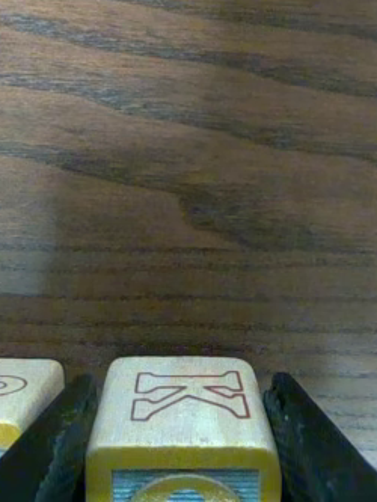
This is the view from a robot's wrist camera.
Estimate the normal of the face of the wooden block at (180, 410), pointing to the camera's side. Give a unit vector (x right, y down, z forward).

(0.00, -0.96, -0.26)

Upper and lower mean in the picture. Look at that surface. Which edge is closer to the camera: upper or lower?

lower

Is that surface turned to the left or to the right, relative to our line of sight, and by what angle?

0°

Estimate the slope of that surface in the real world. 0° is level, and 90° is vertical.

81°

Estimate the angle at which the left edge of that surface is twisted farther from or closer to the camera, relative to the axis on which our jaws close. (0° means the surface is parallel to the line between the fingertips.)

1° farther

